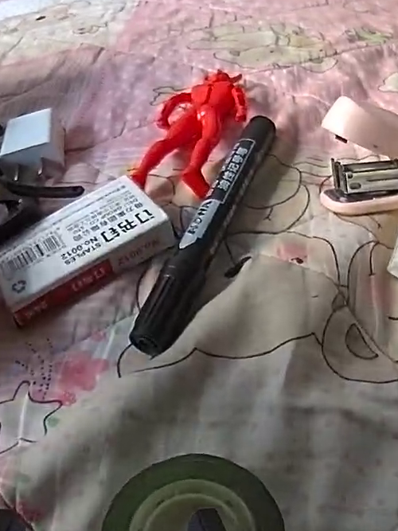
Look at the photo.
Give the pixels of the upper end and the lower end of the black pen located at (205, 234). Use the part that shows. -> (266, 117) and (142, 352)
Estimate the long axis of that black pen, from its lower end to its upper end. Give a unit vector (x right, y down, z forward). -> x=0.38, y=-0.73, z=0.57
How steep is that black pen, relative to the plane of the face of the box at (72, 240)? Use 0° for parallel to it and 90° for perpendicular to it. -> 0°
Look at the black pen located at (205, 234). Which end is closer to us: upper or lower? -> lower
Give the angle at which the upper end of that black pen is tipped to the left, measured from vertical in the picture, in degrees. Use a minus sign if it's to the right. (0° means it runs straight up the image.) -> -28
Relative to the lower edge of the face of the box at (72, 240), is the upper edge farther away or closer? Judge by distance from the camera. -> farther away
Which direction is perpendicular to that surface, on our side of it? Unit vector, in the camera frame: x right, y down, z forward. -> x=-0.12, y=-0.65, z=-0.75
